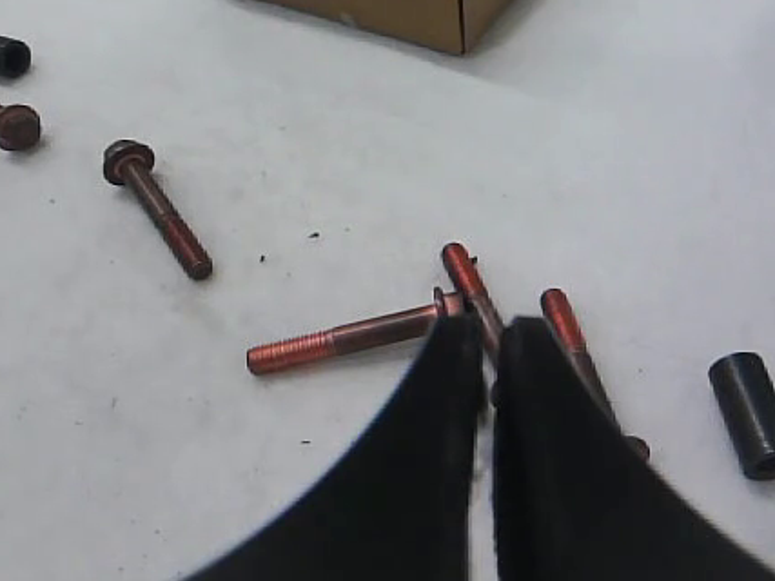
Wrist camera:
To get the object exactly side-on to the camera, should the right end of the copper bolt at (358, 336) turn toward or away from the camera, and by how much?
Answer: Turn it away from the camera by 5 degrees
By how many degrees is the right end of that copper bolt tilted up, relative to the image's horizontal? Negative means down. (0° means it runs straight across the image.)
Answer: 15
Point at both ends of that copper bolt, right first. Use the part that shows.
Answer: (464, 308) and (247, 364)
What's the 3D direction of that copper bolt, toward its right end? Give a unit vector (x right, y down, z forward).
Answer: (0.97, -0.24, -0.04)
